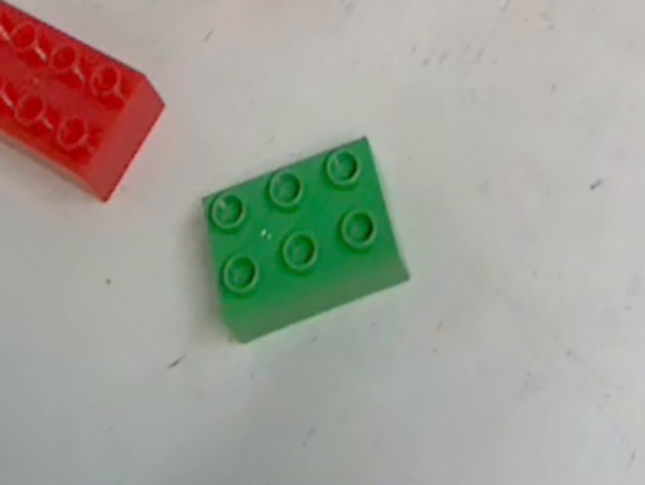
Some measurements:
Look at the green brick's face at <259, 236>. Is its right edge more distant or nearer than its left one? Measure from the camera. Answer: nearer
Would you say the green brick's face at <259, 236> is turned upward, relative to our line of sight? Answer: yes
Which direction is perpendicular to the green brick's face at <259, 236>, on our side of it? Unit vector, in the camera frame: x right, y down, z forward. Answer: [-0.24, -0.30, -0.92]
